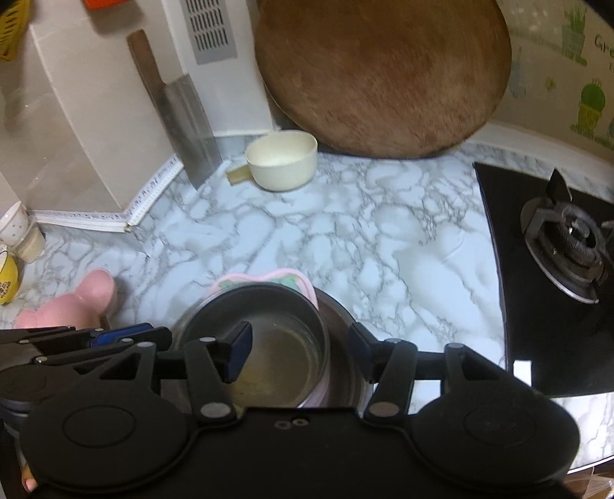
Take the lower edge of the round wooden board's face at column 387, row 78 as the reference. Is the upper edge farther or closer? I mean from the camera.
closer
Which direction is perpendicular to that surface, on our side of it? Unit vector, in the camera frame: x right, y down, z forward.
(-0.15, 0.80, -0.58)
